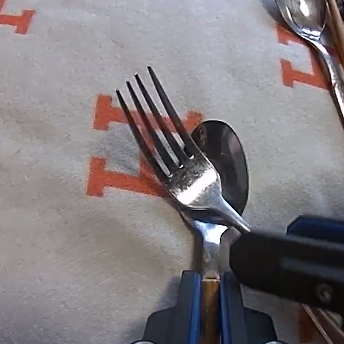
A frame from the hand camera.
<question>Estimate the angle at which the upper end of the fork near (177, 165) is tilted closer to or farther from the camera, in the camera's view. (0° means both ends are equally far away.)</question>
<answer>16° farther from the camera</answer>
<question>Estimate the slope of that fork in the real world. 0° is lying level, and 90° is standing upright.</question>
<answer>6°</answer>
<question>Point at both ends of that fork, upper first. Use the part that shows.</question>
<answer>(114, 92) and (240, 237)</answer>
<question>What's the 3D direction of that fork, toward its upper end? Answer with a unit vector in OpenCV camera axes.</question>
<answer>[-0.63, -0.73, 0.25]</answer>
